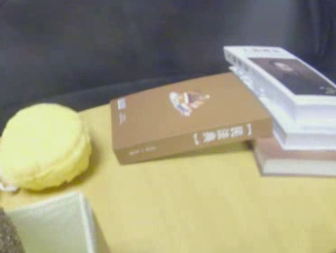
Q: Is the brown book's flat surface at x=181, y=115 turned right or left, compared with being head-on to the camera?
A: Left.
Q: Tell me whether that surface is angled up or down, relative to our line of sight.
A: Up.
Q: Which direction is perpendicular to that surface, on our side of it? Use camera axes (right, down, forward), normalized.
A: [-0.23, -0.77, -0.59]
